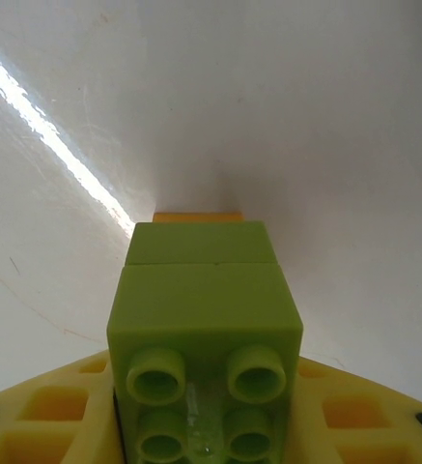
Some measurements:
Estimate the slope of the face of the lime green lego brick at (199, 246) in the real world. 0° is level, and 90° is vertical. 89°.
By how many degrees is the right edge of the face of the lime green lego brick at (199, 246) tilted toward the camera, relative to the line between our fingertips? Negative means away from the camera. 1
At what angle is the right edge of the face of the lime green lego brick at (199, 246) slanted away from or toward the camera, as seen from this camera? 2° toward the camera.
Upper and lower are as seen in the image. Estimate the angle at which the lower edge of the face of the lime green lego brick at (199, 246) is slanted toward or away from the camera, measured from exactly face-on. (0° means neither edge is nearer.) 59° toward the camera.
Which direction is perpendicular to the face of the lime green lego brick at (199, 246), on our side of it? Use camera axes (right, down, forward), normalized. x=0.00, y=-0.88, z=-0.48
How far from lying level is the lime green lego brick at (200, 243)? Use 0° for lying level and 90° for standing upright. 1°.
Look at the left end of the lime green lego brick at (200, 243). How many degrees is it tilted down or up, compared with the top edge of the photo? 1° down.
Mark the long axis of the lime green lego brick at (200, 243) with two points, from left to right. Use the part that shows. (125, 243) and (275, 242)
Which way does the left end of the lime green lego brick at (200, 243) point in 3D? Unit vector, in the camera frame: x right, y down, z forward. x=-1.00, y=0.01, z=-0.02
